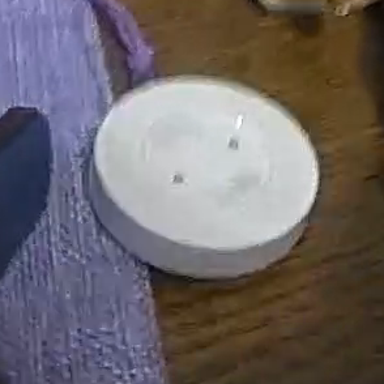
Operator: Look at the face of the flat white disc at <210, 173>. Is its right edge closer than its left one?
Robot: No
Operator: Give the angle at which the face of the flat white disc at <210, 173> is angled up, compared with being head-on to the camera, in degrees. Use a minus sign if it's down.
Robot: 36
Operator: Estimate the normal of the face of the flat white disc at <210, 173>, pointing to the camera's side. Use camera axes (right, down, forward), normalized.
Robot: [0.16, -0.56, -0.81]
